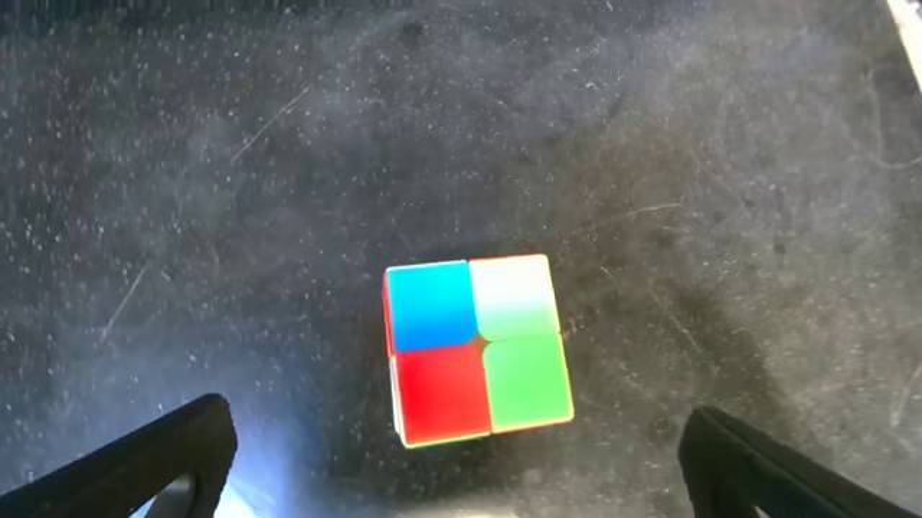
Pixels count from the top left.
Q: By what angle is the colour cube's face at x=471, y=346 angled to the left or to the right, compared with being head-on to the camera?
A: right by 9 degrees
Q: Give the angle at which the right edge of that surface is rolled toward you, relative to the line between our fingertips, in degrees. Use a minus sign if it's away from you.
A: -8
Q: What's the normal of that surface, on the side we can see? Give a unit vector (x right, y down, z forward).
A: x=0.14, y=-0.27, z=-0.95
